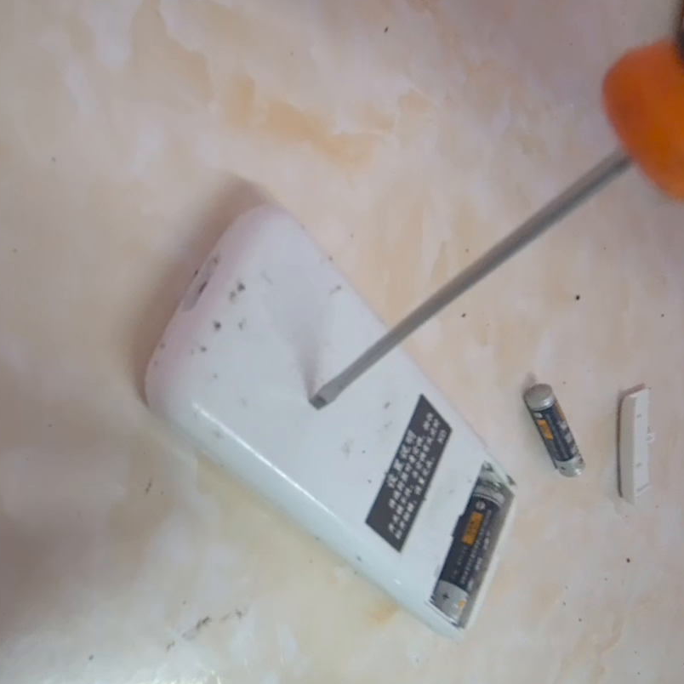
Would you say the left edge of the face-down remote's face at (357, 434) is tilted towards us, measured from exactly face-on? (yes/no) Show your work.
Normal (right, down, forward): (0.70, -0.06, -0.71)
Result: Yes
